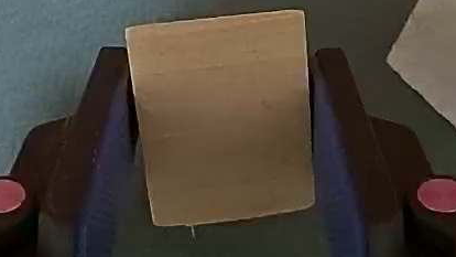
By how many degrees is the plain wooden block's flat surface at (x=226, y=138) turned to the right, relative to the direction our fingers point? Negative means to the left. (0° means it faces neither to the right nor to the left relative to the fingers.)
-1
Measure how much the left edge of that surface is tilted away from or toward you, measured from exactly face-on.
0°
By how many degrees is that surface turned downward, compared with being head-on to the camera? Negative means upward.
33
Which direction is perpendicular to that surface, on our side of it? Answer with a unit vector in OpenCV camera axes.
x=0.00, y=0.53, z=-0.85
